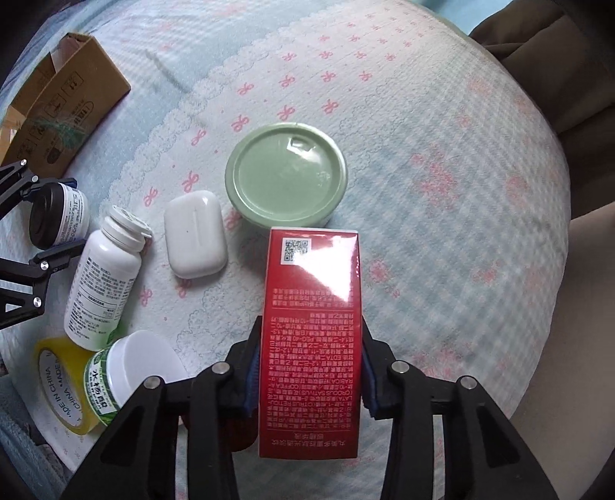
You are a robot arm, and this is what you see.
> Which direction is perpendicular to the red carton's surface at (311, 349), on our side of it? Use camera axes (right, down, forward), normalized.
(0.00, -0.37, -0.93)
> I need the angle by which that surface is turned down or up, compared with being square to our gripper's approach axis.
33° up
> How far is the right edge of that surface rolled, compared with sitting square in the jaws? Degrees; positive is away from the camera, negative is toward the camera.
0
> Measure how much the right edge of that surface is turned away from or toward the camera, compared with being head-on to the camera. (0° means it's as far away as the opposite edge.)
1° away
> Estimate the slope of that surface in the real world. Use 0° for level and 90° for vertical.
16°
